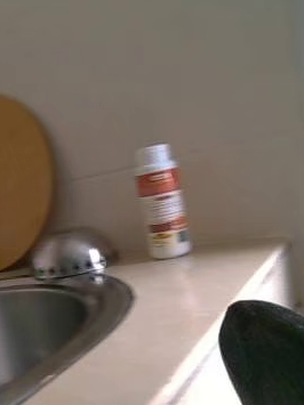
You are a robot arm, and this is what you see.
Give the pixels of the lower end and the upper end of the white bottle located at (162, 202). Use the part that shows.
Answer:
(172, 257) and (151, 146)
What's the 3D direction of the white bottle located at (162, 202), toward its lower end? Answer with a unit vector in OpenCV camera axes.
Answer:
x=0.20, y=0.98, z=0.04
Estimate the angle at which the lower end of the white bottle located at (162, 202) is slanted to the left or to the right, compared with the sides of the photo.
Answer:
To the right by 11 degrees
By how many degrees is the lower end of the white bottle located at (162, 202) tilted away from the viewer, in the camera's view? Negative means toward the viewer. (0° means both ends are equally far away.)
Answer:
2
